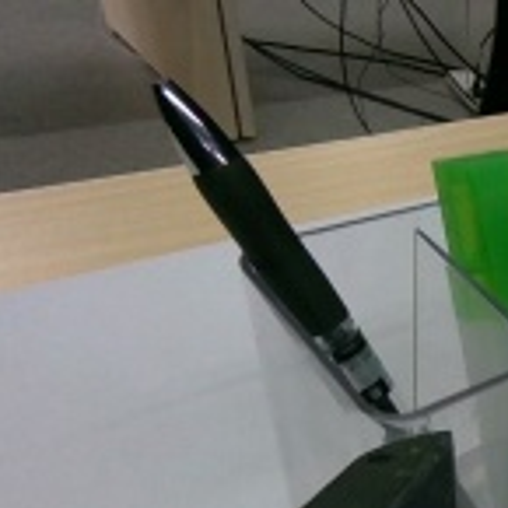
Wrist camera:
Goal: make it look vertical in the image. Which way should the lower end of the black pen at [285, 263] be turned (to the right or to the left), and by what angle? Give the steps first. Ends: lower [393, 412]; upper [154, 84]
Result: turn it 36 deg left
